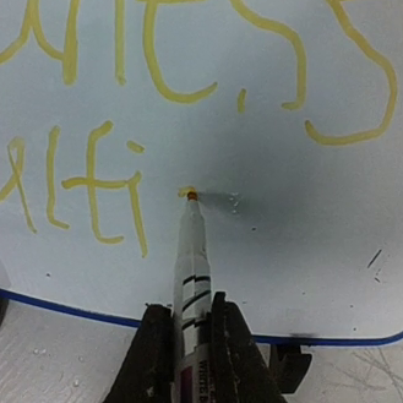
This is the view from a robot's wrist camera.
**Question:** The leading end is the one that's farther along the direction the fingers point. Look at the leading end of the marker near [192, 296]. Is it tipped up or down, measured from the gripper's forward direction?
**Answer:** down

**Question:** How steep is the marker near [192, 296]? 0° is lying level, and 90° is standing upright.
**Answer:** 43°

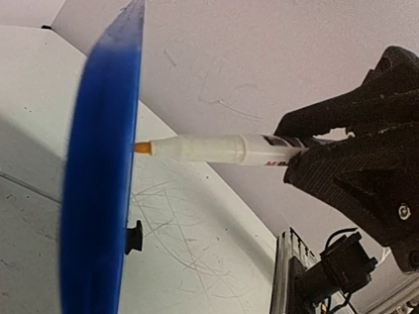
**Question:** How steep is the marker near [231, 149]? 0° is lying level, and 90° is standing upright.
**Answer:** 34°

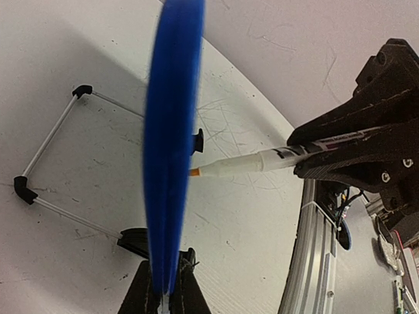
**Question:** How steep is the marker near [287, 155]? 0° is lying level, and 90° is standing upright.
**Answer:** 46°

